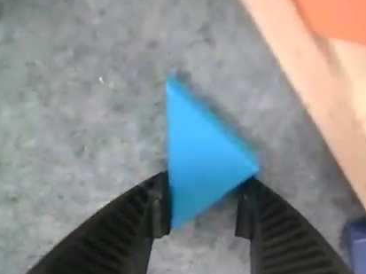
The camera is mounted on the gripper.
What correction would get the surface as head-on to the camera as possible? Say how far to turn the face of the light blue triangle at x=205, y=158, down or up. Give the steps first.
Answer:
Normal (right, down, forward): x=-0.10, y=0.47, z=-0.88
Result: Turn it up by 31°
